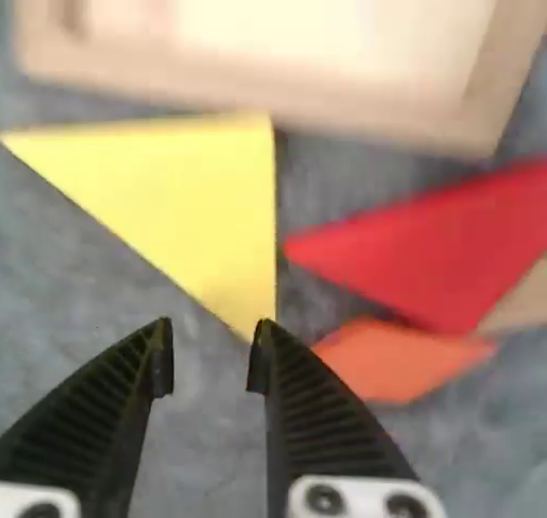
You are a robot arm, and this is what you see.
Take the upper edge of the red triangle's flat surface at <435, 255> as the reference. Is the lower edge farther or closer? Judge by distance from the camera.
farther
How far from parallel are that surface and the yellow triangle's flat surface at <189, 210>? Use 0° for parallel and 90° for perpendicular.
3°
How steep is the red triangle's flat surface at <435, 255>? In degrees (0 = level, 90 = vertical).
3°
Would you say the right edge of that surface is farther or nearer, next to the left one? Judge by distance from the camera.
farther
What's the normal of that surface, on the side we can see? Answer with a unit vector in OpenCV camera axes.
x=0.15, y=0.41, z=-0.90
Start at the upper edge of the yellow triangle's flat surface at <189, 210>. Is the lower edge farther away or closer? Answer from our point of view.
farther away
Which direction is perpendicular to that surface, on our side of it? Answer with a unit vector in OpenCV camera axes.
x=0.19, y=0.37, z=-0.91
